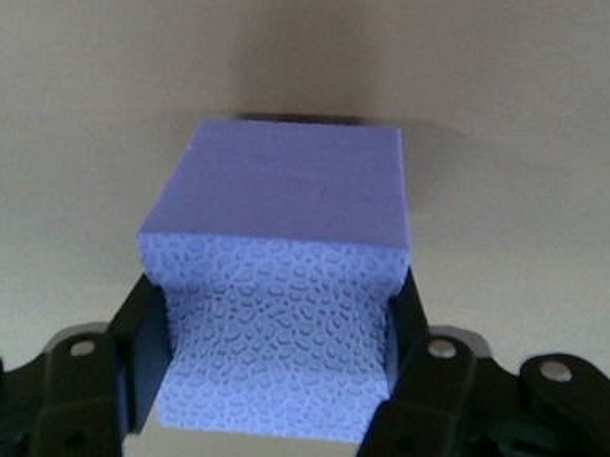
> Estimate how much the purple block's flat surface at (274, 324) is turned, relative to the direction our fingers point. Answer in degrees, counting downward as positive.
13
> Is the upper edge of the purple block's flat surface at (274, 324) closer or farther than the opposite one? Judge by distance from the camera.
closer
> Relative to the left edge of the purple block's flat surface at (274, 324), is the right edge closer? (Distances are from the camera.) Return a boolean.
true
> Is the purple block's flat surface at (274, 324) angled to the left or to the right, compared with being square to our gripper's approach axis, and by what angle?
4 degrees left
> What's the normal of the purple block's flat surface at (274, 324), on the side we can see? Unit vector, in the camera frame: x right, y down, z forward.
(-0.07, 0.52, -0.85)
